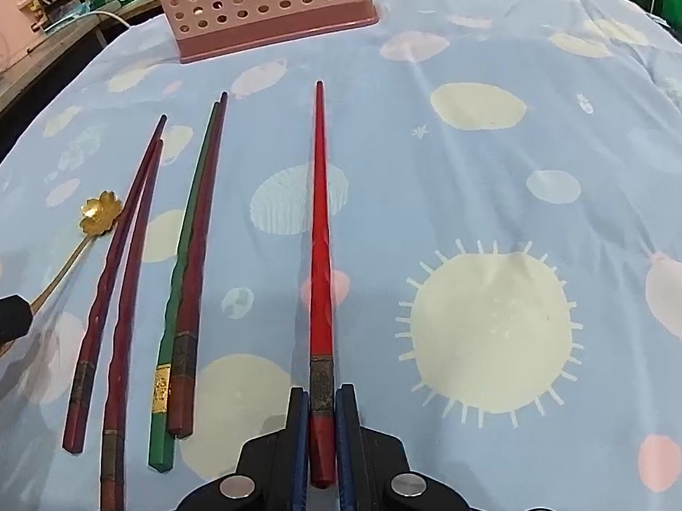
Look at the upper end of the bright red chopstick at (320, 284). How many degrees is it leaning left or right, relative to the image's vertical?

0°

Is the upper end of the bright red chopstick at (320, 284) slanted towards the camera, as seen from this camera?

no

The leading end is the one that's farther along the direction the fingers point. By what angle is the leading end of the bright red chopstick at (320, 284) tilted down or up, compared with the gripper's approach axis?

36° up

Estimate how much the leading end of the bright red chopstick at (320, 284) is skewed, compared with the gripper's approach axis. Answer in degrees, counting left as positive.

1

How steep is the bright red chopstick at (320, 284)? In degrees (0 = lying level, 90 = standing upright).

4°

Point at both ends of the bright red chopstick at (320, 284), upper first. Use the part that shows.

(319, 81) and (322, 487)

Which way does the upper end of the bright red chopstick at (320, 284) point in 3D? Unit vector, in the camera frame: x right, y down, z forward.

(-0.04, -0.72, 0.70)

